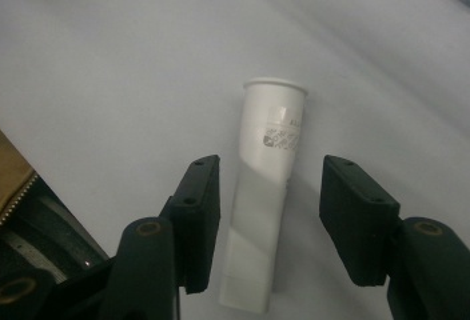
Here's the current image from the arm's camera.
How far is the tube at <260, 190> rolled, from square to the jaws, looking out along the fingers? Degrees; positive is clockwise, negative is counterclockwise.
9
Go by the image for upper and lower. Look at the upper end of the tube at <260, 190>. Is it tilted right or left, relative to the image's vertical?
right
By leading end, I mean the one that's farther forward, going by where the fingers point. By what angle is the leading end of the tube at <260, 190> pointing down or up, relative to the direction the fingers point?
74° up
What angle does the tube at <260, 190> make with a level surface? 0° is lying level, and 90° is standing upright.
3°
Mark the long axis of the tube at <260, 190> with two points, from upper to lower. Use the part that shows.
<278, 78> and <240, 309>
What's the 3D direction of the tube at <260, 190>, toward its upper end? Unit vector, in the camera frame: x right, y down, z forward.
x=0.16, y=-0.99, z=-0.04
